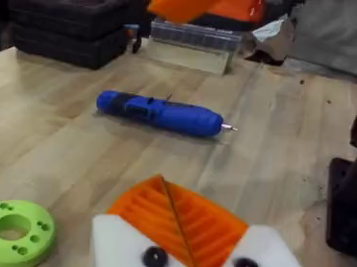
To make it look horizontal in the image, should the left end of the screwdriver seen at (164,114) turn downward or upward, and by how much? turn it down by 12°
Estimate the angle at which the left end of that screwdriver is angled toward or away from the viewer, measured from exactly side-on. away by 10°
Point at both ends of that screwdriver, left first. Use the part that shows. (96,99) and (237,130)
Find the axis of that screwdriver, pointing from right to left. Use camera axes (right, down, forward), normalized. (-0.96, -0.25, 0.12)
